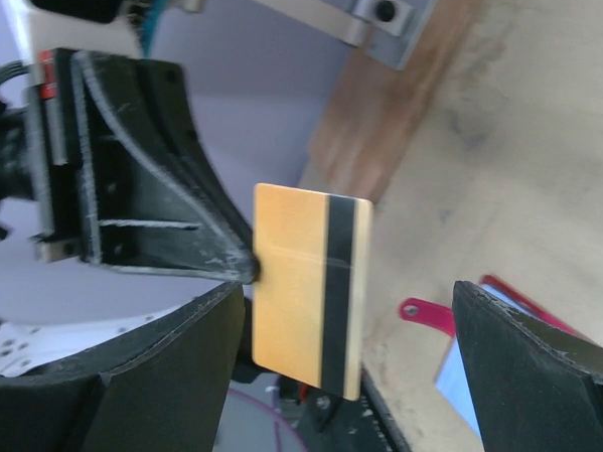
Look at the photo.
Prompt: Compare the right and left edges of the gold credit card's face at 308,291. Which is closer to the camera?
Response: The right edge.

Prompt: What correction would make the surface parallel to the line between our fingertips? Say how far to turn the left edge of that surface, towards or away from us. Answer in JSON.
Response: {"turn": "towards", "degrees": 24}

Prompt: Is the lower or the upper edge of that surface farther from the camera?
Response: The lower edge.

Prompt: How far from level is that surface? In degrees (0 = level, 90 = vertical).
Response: 41 deg.

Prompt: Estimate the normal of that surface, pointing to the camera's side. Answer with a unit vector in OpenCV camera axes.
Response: (-0.50, 0.21, -0.84)

